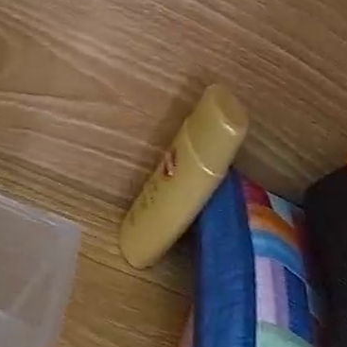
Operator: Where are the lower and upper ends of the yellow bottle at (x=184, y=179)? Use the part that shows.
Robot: (x=127, y=260) and (x=234, y=95)
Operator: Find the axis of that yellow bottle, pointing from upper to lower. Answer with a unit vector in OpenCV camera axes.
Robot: x=-0.50, y=0.71, z=0.50
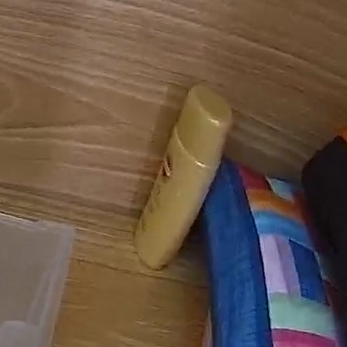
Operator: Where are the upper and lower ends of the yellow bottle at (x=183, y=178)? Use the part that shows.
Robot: (x=213, y=89) and (x=147, y=265)
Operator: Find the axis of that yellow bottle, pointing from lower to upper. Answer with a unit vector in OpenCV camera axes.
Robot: x=0.32, y=-0.80, z=-0.51
